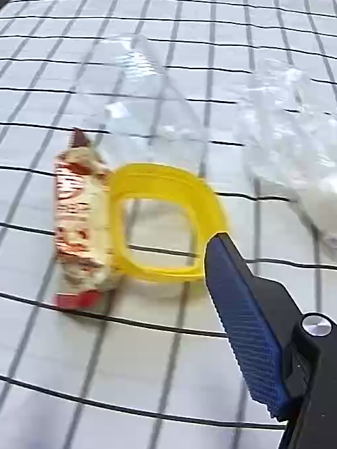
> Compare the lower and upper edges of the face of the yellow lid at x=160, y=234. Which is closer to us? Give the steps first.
Normal (right, down, forward): (0.01, -0.57, -0.82)
Result: The lower edge
